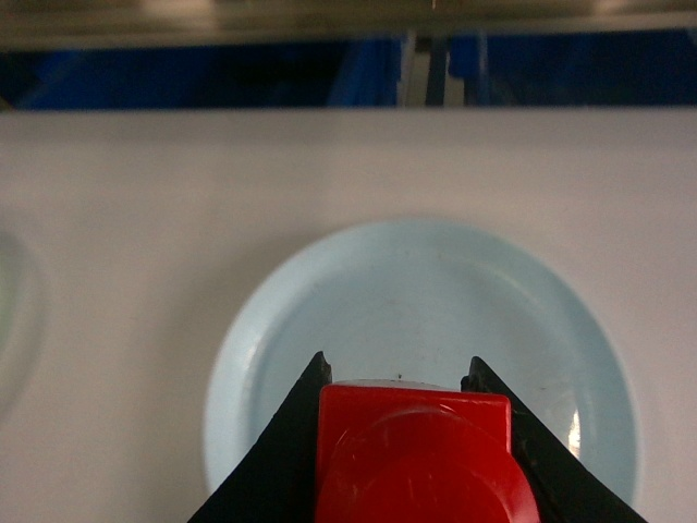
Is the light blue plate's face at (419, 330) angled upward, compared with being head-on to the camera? Yes
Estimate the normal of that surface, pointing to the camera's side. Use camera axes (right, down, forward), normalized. [-0.13, -0.42, -0.90]
